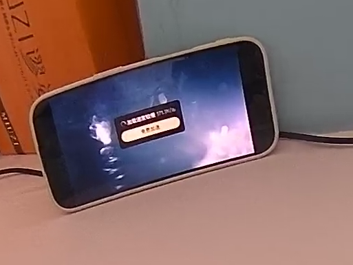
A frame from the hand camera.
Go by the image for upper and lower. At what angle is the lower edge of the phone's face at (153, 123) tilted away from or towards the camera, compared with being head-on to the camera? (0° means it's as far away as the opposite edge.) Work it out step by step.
Normal (right, down, forward): [-0.07, 0.19, -0.98]
Result: Away from the camera by 10°.
